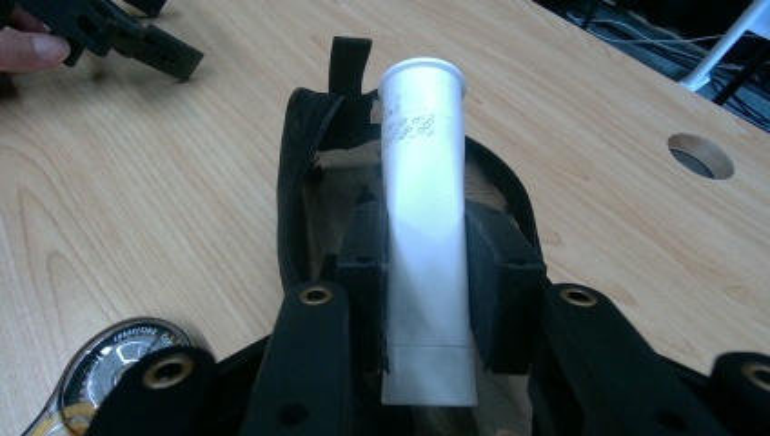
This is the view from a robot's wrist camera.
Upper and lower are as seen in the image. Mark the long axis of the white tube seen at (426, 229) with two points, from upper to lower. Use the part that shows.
(422, 58) and (429, 405)
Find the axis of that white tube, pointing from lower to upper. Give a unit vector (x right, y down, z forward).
[0.01, -0.96, 0.29]
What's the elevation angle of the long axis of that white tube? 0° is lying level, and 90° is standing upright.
19 deg
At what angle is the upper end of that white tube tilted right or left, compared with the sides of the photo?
Left by 1 deg
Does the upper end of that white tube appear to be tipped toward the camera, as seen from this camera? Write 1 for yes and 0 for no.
0
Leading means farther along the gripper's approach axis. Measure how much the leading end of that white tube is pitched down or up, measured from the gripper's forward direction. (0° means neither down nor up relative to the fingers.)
Up by 55 deg
